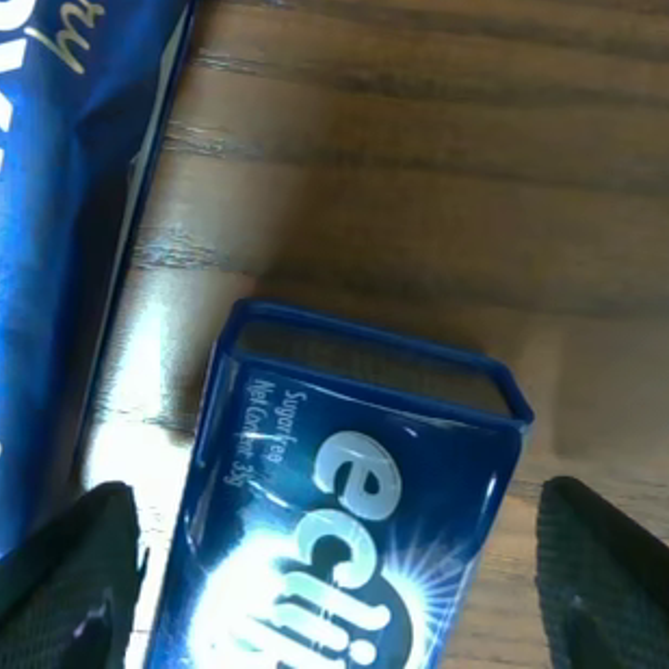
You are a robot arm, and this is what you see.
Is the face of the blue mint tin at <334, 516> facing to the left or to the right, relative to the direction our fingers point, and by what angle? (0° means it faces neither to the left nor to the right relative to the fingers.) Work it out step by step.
Normal (right, down, forward): (-0.05, 0.35, -0.94)
Fingers: (0.00, -0.49, 0.87)
Result: 3 degrees to the left

